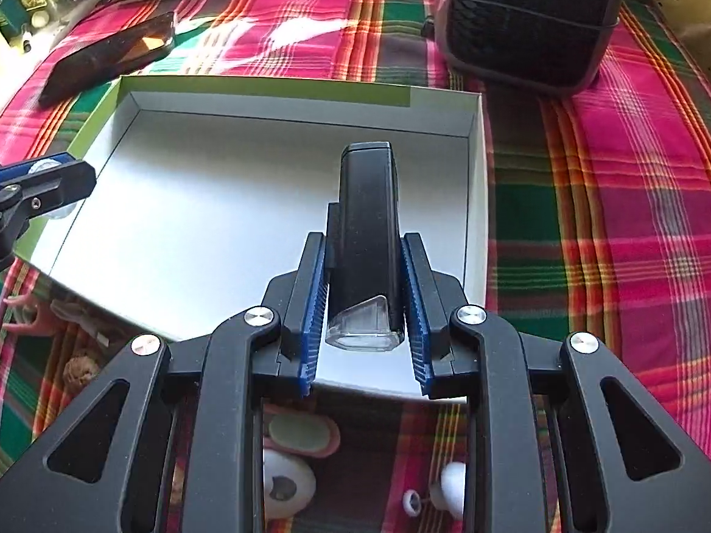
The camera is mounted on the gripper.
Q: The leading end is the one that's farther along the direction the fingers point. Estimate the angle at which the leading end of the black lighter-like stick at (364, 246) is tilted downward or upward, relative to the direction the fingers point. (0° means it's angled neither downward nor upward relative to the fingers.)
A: Up by 35 degrees
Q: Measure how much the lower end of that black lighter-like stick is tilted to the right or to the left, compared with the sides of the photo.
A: 0 degrees
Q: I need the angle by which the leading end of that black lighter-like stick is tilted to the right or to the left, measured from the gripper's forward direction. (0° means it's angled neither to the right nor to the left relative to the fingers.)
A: Right by 1 degree
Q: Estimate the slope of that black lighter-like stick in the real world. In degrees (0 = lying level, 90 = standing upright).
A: 1 degree
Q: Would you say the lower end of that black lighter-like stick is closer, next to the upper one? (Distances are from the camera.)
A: Yes
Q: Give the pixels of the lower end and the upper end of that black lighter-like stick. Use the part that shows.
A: (363, 351) and (365, 141)
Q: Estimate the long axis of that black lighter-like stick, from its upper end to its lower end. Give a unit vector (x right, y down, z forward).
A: (-0.02, 0.92, -0.38)
